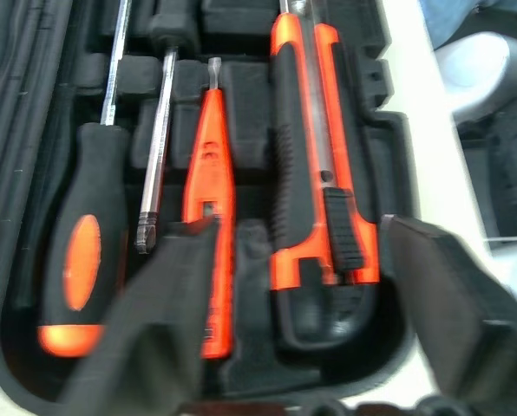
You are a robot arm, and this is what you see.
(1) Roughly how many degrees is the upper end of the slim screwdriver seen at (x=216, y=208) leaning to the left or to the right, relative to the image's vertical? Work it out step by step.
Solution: Ends: upper (x=206, y=58); lower (x=228, y=357)
Result: 4 degrees left.
